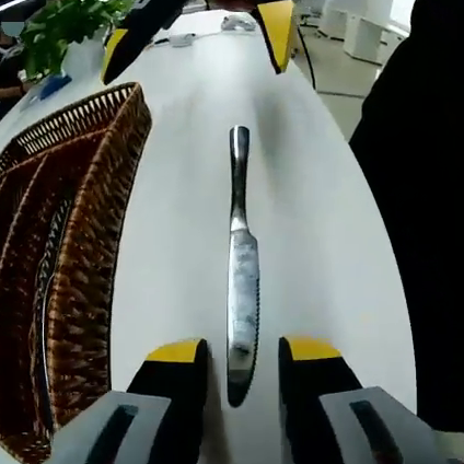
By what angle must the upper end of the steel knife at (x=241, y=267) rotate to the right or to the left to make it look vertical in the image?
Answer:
Turn it to the right by 1 degree
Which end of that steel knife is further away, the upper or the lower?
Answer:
The upper end
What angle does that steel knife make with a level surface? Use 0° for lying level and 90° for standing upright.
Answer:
1 degree
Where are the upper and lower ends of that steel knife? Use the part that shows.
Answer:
(x=238, y=126) and (x=243, y=407)
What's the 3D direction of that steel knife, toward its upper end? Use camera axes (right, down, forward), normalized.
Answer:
[0.00, -0.86, 0.51]
